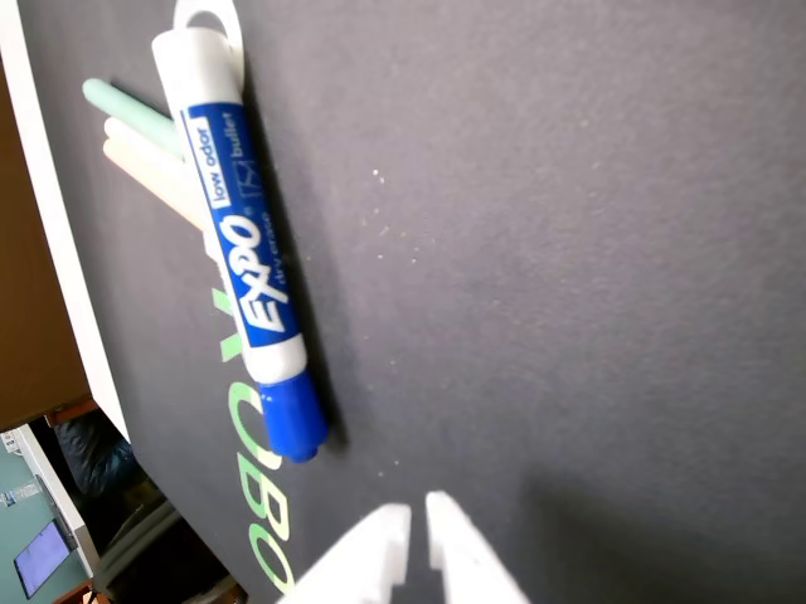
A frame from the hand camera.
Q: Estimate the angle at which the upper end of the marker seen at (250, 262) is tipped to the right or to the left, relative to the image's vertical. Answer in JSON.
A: {"direction": "left", "degrees": 15}
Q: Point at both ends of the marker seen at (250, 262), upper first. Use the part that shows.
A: (188, 28) and (303, 461)
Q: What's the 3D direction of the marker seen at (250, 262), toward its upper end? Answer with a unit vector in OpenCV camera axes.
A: [-0.18, -0.96, -0.22]
